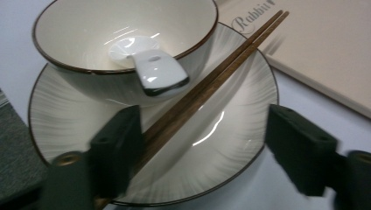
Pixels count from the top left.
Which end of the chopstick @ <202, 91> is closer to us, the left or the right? left
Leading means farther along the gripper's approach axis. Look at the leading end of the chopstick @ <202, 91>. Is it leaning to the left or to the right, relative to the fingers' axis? right
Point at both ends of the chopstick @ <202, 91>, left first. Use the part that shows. <129, 164> and <285, 10>
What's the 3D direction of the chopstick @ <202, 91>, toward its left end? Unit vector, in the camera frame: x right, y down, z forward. [-0.64, 0.62, -0.46]
